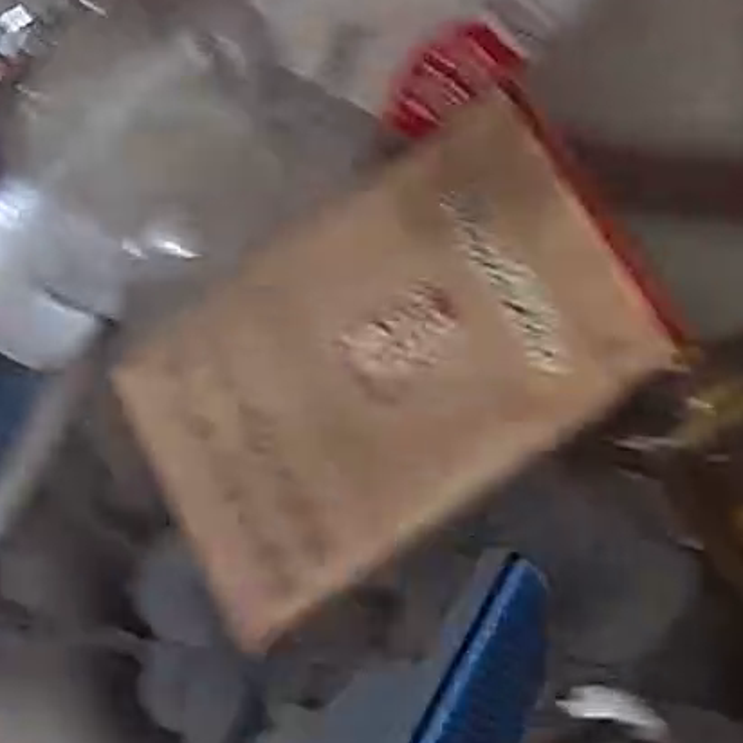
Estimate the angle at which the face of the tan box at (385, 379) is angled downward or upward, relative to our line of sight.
10 degrees upward.
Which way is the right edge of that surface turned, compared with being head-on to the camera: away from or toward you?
Toward me.
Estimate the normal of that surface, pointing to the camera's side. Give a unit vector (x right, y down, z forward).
[-0.43, -0.17, -0.89]
